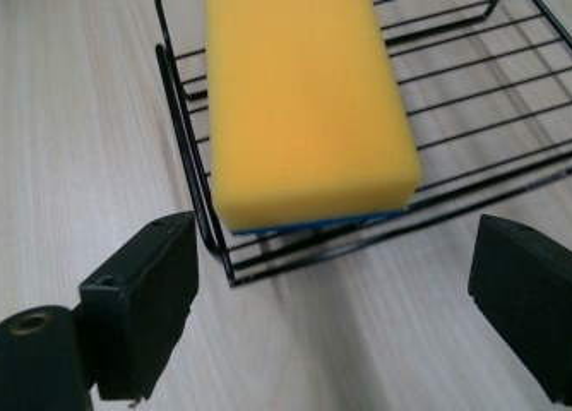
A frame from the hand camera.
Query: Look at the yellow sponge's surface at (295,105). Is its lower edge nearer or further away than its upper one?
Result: nearer
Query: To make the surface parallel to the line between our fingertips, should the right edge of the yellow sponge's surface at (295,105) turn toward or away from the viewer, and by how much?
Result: turn it away from the viewer by 1°
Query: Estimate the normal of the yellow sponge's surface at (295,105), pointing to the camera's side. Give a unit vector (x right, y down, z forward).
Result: [-0.04, -0.38, -0.93]
